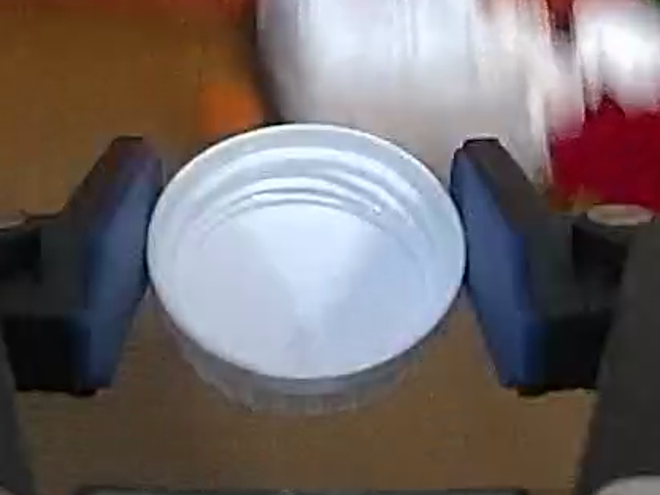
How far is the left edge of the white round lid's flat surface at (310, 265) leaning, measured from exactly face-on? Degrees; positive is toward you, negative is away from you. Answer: 4
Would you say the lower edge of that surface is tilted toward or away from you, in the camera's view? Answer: Toward.
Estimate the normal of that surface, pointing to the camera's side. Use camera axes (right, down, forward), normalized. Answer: (0.09, -0.35, -0.93)
